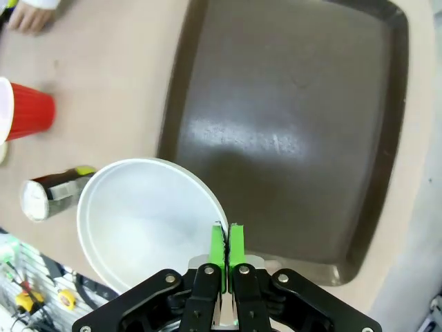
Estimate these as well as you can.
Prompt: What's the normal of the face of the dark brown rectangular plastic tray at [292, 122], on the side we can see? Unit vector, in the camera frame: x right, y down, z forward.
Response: (-0.14, 0.12, -0.98)

